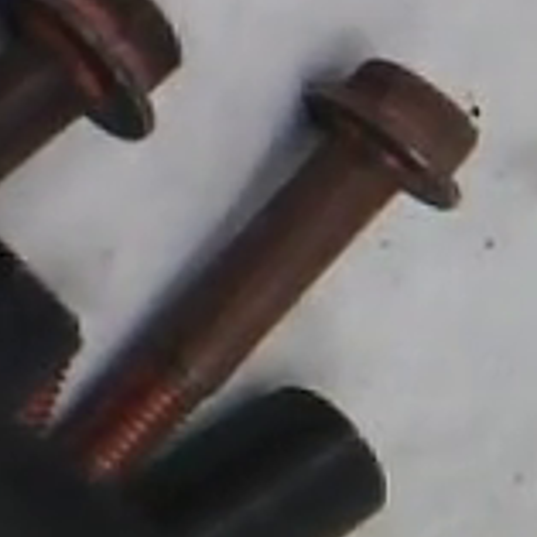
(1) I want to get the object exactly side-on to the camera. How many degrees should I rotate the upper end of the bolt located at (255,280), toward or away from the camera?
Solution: Turn it toward the camera by 6°.
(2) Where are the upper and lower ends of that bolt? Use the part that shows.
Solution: (437,89) and (79,466)
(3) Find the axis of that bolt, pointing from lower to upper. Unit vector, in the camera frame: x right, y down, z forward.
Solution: x=0.66, y=-0.74, z=0.12
